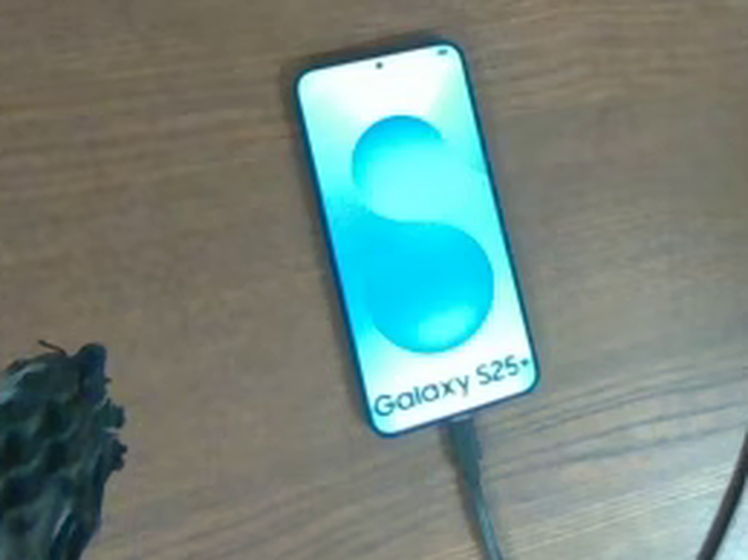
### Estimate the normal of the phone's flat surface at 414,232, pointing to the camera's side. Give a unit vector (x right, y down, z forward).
x=0.09, y=0.06, z=-0.99

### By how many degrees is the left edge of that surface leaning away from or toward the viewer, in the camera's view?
7 degrees toward

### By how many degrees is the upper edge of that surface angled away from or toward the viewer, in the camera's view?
1 degree toward

